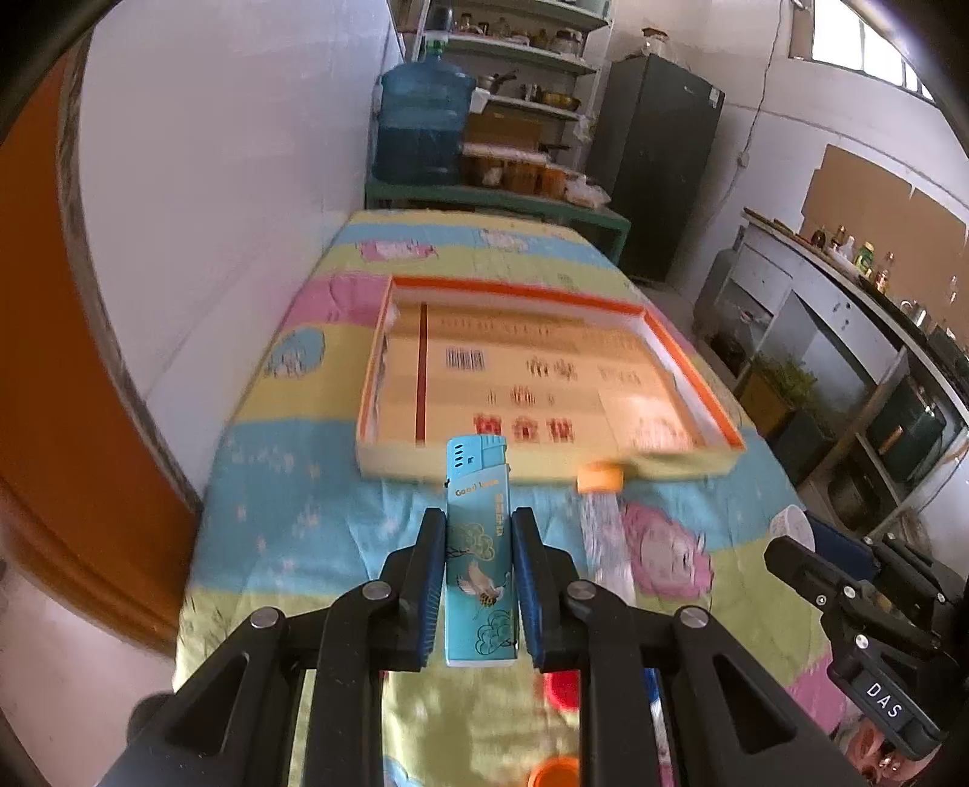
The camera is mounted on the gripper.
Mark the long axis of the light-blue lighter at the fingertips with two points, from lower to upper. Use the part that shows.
(x=481, y=666) and (x=477, y=435)
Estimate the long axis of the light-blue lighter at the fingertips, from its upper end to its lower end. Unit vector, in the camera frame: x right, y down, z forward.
[0.02, 0.78, -0.62]
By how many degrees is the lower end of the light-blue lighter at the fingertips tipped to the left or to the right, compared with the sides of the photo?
Right by 1°
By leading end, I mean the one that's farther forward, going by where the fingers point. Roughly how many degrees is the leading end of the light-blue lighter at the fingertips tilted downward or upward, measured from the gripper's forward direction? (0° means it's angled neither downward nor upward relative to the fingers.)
Up by 41°
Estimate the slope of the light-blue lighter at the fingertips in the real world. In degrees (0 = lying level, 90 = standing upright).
10°
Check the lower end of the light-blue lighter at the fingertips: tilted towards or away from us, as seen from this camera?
Towards
